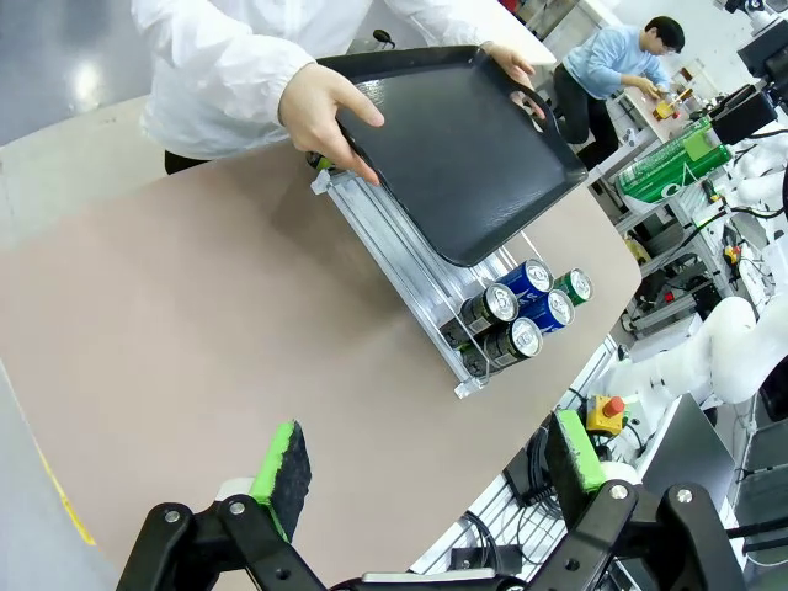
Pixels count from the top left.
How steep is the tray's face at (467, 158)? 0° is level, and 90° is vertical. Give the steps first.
Normal (right, down, forward): x=0.45, y=-0.38, z=-0.81
Up: x=0.45, y=-0.38, z=-0.81
Result: 0 degrees.
